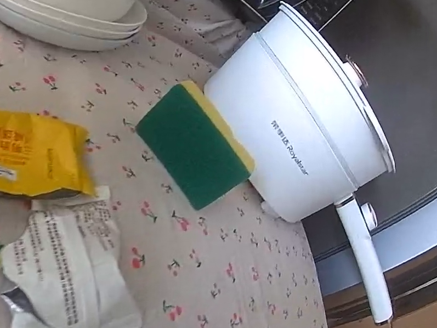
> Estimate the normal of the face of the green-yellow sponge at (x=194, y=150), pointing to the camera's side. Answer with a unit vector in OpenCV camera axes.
(-0.27, 0.28, -0.92)
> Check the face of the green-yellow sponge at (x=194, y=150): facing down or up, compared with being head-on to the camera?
Down.
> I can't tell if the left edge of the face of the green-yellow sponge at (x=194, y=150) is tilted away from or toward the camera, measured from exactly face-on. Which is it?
Away from the camera.
